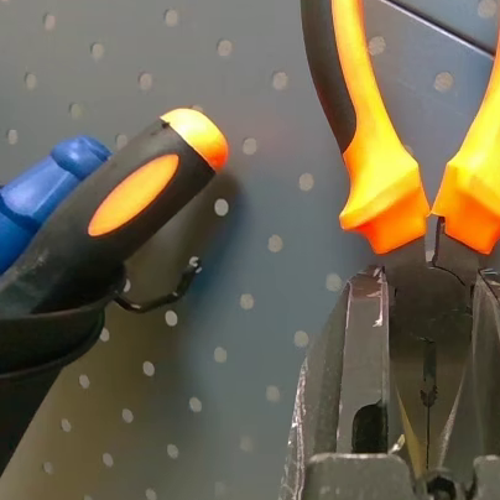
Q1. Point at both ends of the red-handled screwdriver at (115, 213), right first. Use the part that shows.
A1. (209, 120) and (5, 320)

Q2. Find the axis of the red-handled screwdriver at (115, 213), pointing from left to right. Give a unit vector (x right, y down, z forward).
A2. (0.68, -0.74, -0.03)

